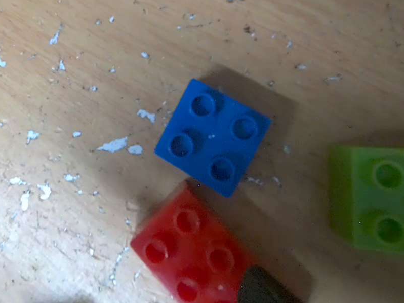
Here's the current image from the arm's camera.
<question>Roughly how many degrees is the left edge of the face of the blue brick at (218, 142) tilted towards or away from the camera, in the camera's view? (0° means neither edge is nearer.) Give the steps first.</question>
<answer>Normal (right, down, forward): (0.06, 0.05, -1.00)
Result: 6 degrees towards the camera</answer>
